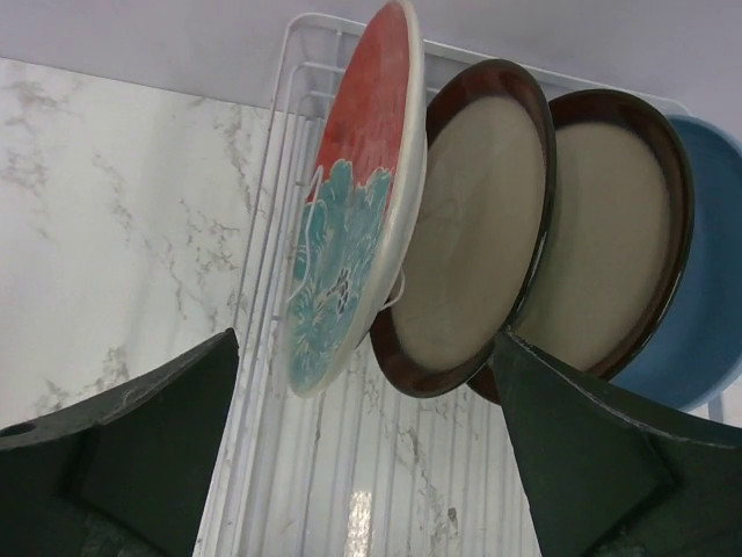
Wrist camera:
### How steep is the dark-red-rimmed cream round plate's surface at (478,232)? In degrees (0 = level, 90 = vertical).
77°.

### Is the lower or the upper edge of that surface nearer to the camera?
Lower.

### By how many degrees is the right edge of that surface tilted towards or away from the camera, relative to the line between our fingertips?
Towards by 66°.

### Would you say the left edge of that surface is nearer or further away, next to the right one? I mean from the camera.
Further away.

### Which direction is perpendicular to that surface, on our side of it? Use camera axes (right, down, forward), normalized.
x=-0.91, y=-0.17, z=-0.37

